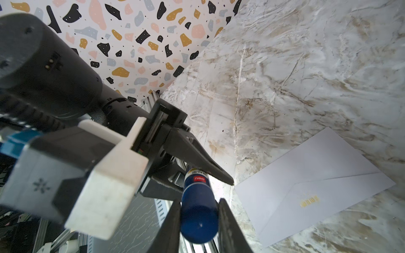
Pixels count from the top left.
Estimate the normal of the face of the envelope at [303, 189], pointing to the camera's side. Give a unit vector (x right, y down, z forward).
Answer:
[-0.52, -0.37, -0.77]
